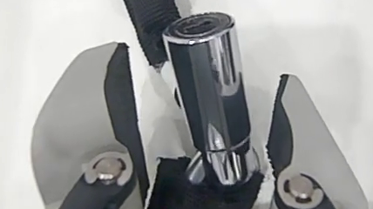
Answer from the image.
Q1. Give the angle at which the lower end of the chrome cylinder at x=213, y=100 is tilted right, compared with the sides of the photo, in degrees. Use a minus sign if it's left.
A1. 11

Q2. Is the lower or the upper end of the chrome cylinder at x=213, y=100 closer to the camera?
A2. Upper

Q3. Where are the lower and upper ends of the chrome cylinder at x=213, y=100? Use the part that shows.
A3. x=229, y=187 and x=197, y=14

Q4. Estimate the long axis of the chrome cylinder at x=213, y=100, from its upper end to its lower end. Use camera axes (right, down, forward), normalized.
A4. [0.19, 0.91, 0.36]

